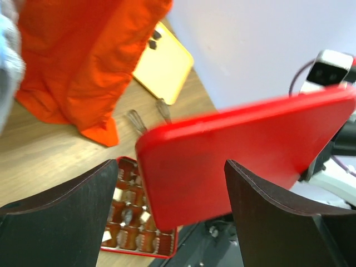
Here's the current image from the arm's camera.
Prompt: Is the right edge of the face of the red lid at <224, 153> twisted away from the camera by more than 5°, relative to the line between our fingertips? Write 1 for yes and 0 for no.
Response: 1

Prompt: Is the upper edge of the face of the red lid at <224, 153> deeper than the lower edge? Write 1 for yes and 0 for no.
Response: 0

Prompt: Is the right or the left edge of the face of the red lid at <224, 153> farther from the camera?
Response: right

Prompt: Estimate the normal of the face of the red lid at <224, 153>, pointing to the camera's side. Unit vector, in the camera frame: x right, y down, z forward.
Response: (0.27, 0.72, -0.64)

